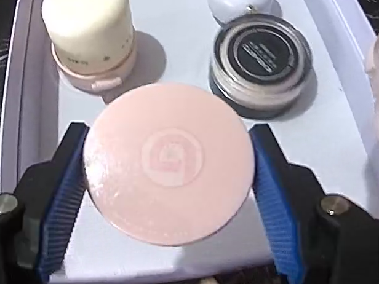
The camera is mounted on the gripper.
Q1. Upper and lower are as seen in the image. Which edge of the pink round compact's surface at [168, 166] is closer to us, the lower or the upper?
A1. Lower

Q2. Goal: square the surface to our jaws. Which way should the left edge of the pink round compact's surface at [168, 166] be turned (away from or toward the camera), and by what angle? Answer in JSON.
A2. {"turn": "none", "degrees": 0}

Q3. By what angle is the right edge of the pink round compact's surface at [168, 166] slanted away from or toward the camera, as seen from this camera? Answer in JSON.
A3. {"direction": "none", "degrees": 0}

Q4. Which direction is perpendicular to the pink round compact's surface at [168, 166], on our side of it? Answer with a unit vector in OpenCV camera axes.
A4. [0.05, -0.31, -0.95]

